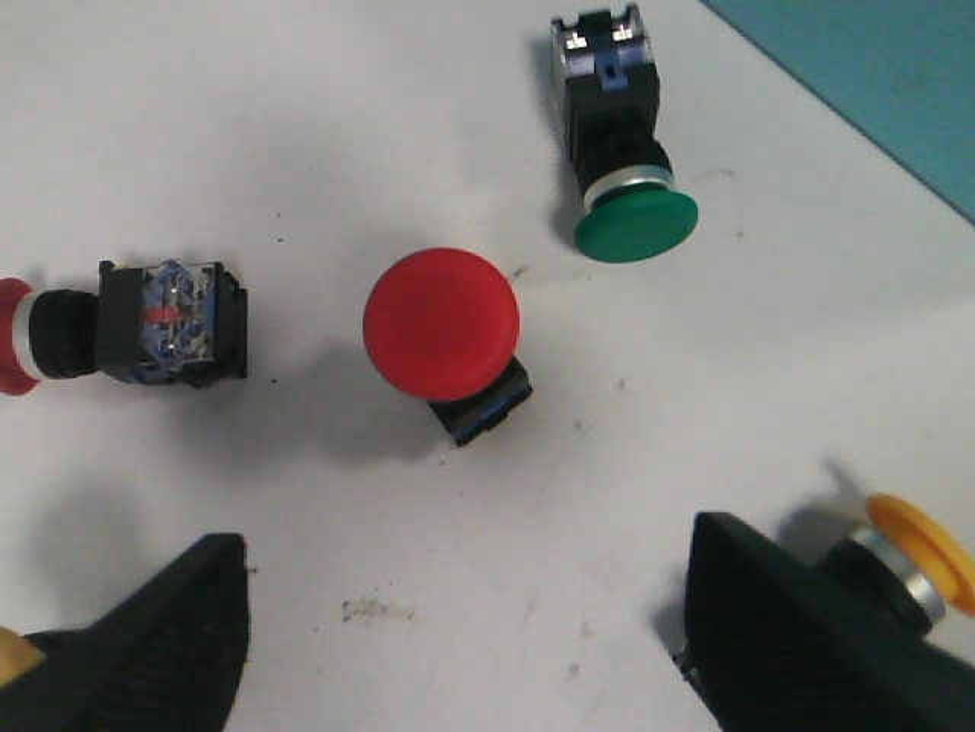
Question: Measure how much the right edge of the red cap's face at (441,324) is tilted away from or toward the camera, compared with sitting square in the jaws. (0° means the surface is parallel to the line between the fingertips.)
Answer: 4° toward

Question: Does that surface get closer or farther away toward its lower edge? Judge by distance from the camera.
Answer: Closer

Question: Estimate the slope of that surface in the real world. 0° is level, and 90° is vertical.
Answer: 3°

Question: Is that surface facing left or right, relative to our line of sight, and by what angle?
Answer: 6° left

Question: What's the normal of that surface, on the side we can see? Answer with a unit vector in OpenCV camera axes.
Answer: [-0.04, -0.19, -0.98]

